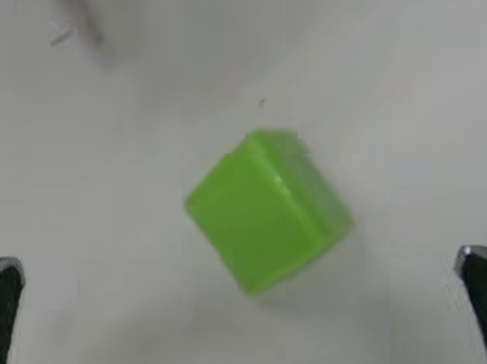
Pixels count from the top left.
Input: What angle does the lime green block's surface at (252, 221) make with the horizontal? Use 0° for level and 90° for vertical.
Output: 43 degrees
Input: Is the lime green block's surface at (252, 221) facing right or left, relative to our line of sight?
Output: left
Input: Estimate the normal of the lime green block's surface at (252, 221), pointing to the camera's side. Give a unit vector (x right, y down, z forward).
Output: x=-0.52, y=0.15, z=-0.84
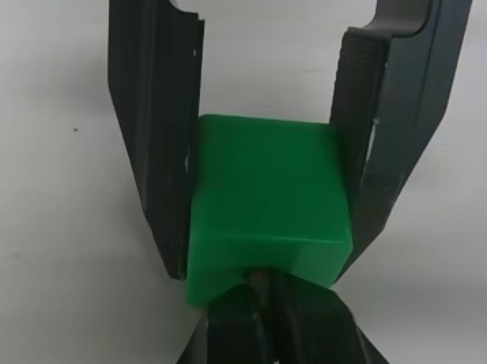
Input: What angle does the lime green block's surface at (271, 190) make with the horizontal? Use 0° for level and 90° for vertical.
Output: 3 degrees
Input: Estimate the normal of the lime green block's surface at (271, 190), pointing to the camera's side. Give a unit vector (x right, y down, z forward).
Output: x=0.10, y=-0.59, z=-0.80
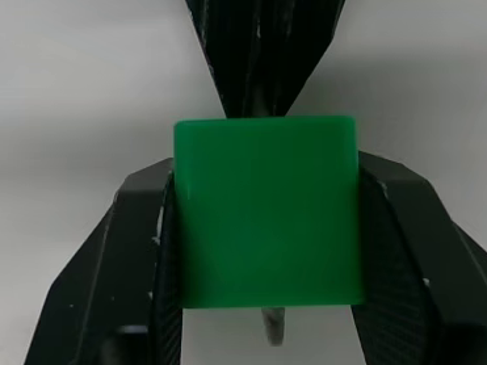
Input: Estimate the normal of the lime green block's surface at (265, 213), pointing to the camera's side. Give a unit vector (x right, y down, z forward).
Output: x=0.04, y=0.00, z=-1.00
